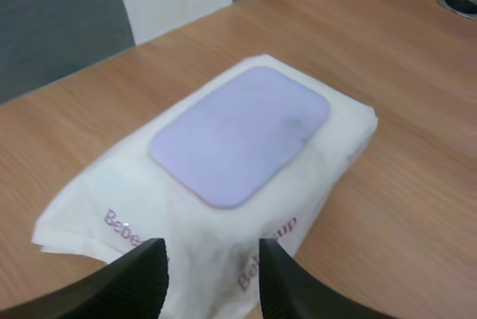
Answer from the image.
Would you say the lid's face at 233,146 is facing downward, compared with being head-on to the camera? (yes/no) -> no
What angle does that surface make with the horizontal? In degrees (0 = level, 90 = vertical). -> 8 degrees
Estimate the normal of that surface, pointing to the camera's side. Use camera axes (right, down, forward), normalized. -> (-0.04, -0.58, -0.81)
